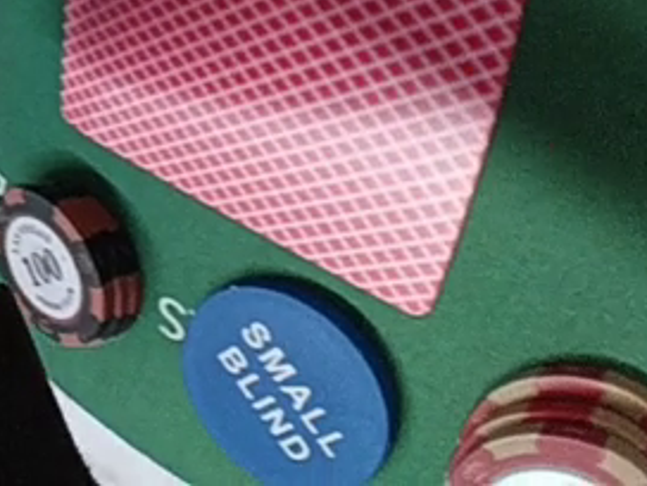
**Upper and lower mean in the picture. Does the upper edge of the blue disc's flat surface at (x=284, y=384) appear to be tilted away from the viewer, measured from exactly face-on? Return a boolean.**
False

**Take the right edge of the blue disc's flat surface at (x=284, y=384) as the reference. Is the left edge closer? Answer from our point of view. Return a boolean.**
False

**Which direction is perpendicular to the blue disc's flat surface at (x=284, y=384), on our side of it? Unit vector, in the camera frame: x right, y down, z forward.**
x=-0.53, y=0.42, z=-0.74

